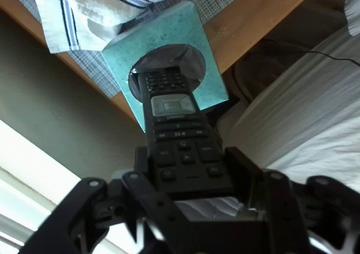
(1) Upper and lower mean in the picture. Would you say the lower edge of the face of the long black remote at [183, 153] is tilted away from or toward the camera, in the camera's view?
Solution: toward
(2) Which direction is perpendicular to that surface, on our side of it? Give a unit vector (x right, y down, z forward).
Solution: [0.05, -0.80, -0.59]
